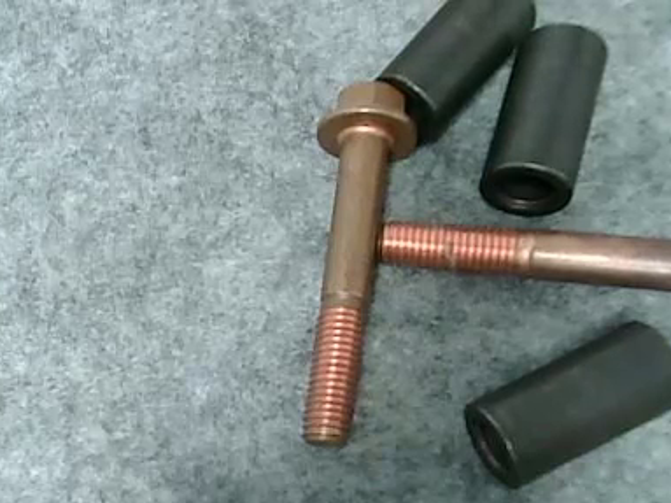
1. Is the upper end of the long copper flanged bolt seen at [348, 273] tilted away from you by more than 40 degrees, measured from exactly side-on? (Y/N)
N
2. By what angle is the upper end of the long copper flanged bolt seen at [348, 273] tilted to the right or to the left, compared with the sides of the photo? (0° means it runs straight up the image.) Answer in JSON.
{"direction": "right", "degrees": 8}
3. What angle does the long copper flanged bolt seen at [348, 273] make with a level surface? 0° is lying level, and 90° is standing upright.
6 degrees
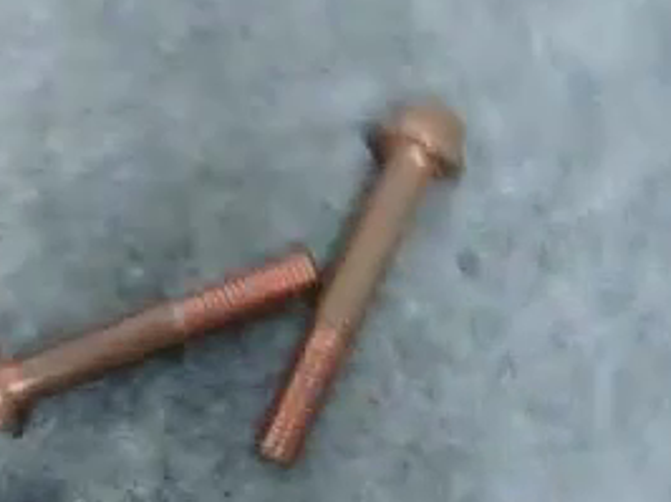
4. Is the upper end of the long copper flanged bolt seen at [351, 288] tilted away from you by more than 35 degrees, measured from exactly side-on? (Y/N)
N
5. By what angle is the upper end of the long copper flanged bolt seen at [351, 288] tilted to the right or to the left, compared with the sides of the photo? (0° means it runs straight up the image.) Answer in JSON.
{"direction": "right", "degrees": 25}
